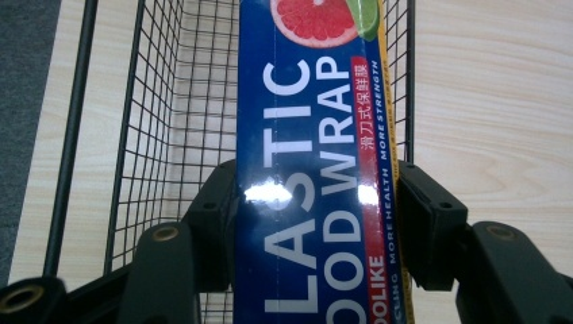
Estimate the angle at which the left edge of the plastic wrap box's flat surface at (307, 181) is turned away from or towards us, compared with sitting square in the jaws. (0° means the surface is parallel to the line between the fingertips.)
Away from us by 3 deg
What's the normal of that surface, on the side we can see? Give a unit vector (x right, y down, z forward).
(-0.05, -0.20, -0.98)
